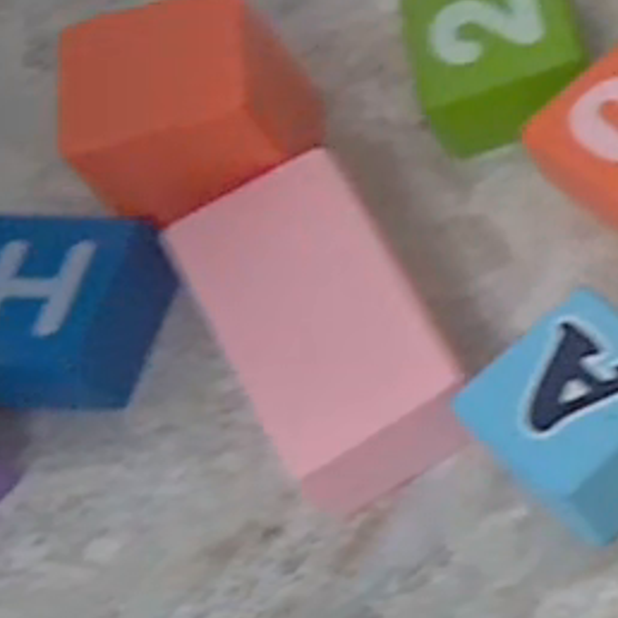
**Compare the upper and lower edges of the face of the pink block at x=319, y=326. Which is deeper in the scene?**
The upper edge.

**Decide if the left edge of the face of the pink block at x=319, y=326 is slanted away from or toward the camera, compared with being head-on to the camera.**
Away from the camera.

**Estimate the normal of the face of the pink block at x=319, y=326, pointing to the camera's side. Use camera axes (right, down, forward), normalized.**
x=-0.46, y=-0.50, z=-0.73

